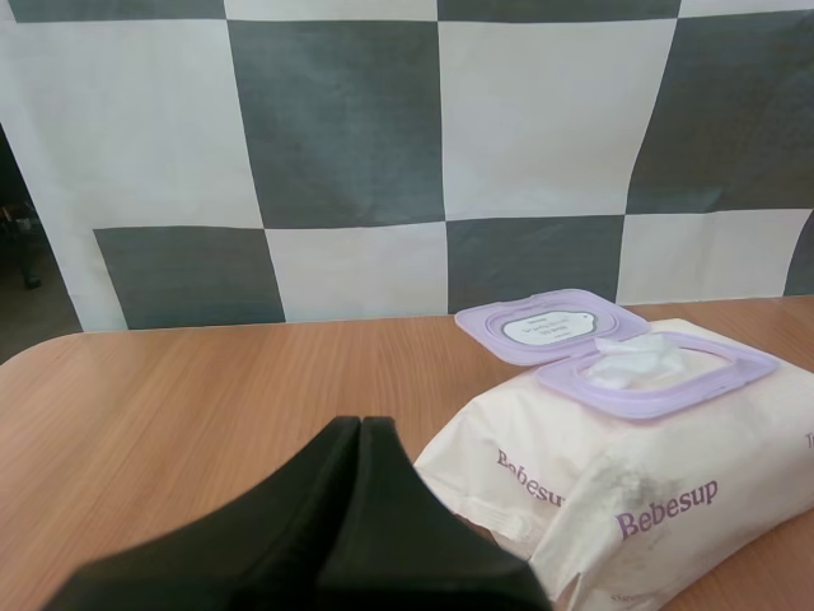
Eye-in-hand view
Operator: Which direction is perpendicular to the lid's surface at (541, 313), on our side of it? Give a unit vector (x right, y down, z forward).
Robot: (0.02, -0.92, -0.40)
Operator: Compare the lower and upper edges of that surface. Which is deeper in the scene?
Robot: upper
